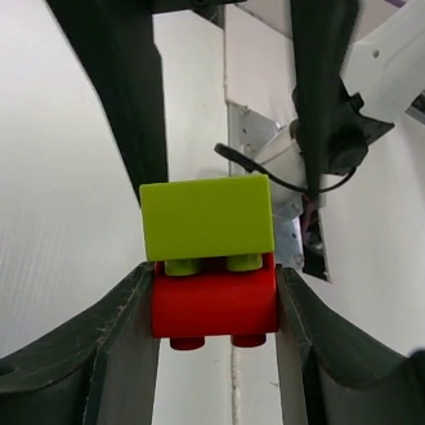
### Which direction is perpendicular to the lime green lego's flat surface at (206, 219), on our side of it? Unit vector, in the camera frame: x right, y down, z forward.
(-0.09, 0.04, -0.99)

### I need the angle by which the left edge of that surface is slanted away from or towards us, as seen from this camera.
away by 6°

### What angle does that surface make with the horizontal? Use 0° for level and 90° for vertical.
52°

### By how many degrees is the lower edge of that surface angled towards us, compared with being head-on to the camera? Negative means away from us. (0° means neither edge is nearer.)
-3

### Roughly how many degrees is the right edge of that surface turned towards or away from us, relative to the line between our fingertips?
towards by 2°

